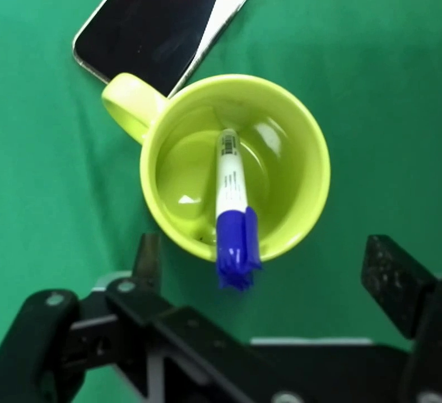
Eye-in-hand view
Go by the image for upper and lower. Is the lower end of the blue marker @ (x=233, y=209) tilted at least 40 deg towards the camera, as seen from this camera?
yes

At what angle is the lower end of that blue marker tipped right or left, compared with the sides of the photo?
5 deg right

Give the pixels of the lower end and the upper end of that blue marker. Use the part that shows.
(x=240, y=290) and (x=226, y=129)

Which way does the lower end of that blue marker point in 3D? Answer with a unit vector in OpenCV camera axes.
(0.02, 0.55, -0.83)

